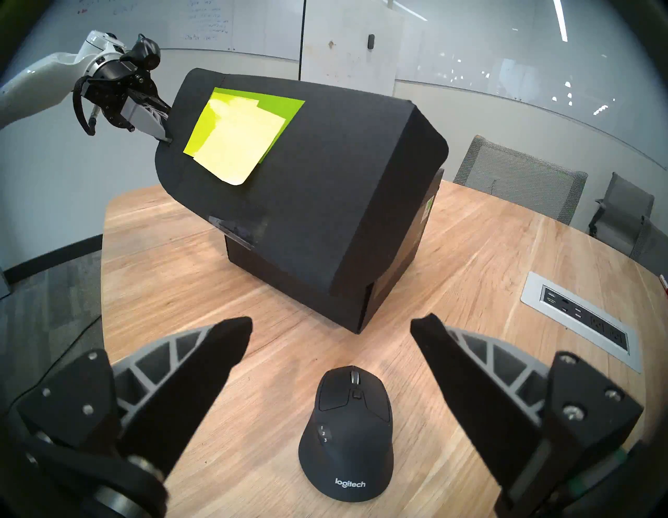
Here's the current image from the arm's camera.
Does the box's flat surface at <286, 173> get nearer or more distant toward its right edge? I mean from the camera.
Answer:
nearer
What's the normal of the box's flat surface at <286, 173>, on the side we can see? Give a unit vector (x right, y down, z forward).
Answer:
(-0.43, -0.02, -0.90)
